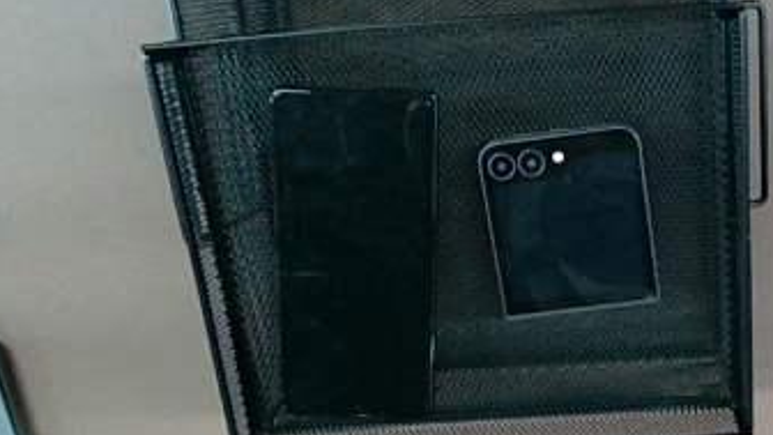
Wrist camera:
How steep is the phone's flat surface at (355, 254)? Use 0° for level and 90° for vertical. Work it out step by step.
Normal (right, down, forward): (-0.20, 0.29, -0.93)
Up: (-0.22, 0.26, -0.94)
Result: 2°
